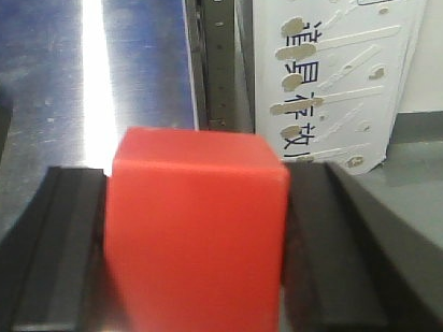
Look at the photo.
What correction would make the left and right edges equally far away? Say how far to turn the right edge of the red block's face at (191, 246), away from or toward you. Turn it 3° toward me
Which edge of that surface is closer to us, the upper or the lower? Upper
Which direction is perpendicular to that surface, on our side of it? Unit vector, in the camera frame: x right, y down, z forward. [0.10, 0.28, -0.95]
